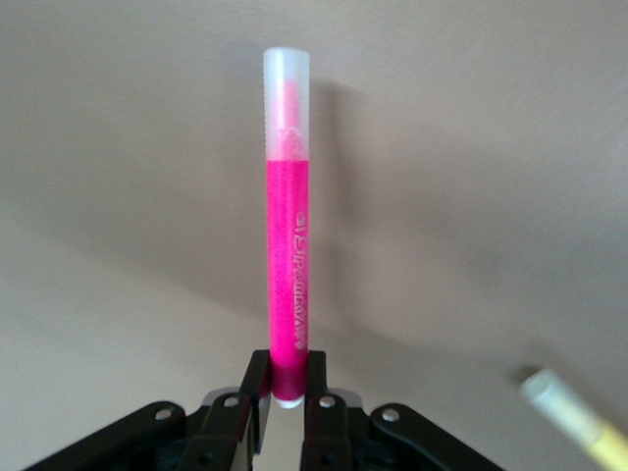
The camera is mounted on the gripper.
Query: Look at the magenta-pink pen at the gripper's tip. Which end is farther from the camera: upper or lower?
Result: The lower end.
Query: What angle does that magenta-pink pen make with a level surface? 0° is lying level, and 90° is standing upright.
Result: 10 degrees.
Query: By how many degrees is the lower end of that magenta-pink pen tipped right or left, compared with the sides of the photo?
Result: 0 degrees.
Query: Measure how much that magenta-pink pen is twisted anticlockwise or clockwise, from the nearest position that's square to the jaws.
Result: Clockwise by 2 degrees.
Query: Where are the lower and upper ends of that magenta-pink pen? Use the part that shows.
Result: (287, 407) and (287, 48)
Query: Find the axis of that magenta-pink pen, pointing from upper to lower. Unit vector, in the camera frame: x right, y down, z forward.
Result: (-0.01, 0.98, 0.20)
